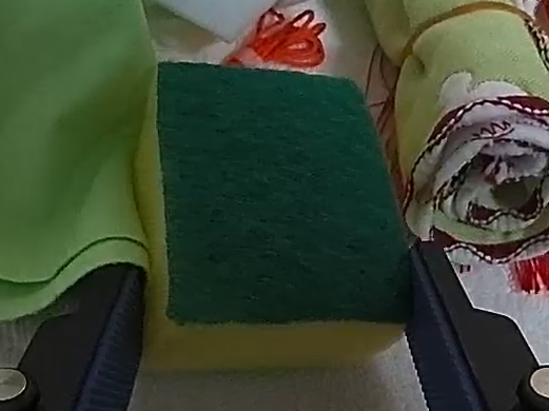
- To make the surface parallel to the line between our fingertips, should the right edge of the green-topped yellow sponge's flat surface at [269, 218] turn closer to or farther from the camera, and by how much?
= turn it closer to the camera by 10°
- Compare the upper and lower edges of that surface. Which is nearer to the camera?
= lower
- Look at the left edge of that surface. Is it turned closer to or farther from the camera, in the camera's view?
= closer
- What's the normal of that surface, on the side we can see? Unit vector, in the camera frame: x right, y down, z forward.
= (0.20, -0.42, -0.89)
